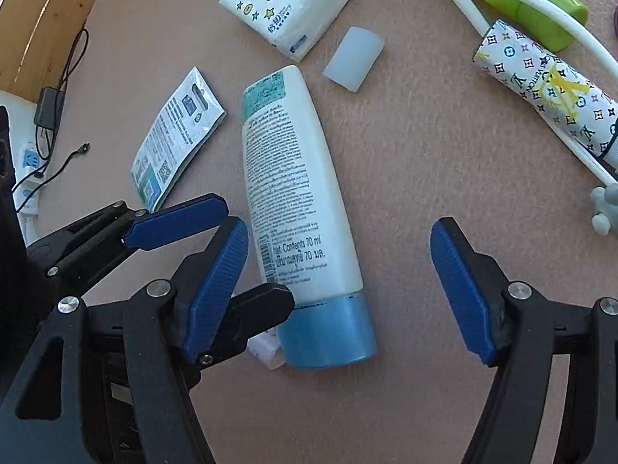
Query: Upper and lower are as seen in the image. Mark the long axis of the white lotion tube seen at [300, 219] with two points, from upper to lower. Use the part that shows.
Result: [266, 70] and [341, 365]
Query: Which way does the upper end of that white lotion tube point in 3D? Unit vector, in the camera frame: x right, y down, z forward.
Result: (-0.25, -0.96, 0.15)
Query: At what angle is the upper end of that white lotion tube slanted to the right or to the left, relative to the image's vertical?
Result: 14° left
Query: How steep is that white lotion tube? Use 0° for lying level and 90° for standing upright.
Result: 0°
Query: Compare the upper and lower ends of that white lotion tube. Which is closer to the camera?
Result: lower
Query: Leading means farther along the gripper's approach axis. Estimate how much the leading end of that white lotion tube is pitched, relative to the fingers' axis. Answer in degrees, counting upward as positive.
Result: 51
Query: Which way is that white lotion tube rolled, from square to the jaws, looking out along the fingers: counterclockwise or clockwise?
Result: CCW
